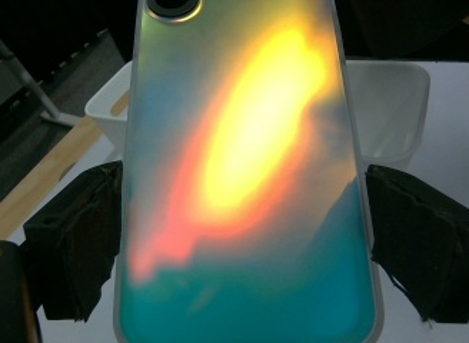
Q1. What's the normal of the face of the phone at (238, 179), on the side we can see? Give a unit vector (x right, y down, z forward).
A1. x=0.11, y=-0.26, z=-0.96

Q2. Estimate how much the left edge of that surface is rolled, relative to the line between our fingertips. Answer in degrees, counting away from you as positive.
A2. -3

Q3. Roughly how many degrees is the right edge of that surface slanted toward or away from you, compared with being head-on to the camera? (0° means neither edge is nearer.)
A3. Away from me by 7°.

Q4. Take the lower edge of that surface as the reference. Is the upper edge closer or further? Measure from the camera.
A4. Further.

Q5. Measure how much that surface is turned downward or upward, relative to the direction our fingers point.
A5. Upward by 33°.

